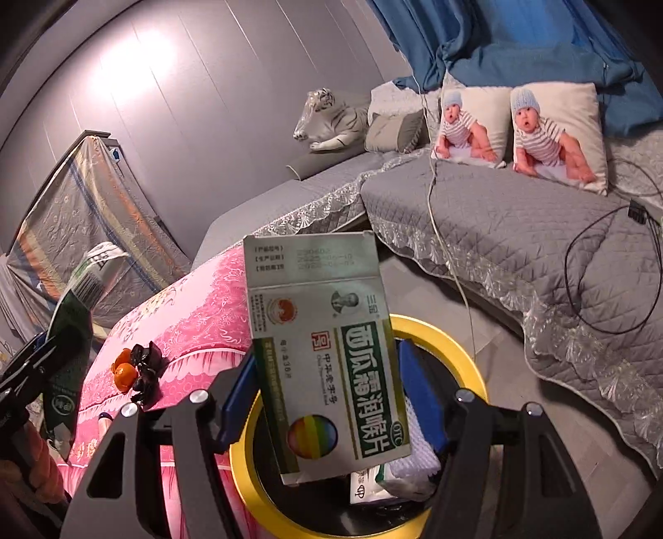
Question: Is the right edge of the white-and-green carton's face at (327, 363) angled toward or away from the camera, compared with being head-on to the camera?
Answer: Away

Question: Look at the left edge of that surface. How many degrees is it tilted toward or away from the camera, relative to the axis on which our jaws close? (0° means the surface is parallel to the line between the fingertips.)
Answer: 12 degrees toward

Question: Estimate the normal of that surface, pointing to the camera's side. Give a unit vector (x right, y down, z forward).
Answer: x=0.21, y=-0.32, z=-0.92

